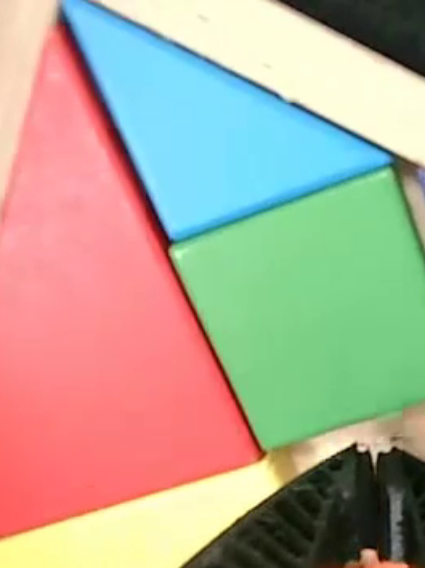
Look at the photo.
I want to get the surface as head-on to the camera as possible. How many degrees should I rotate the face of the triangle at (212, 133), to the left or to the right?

turn it right by 18 degrees

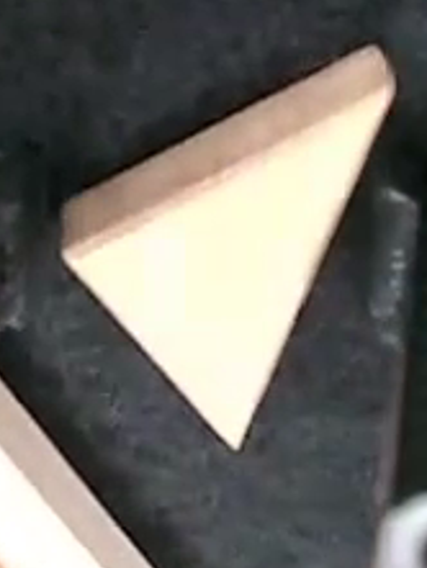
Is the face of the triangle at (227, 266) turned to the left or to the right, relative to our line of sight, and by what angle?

right by 8 degrees

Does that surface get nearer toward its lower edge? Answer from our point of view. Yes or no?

no

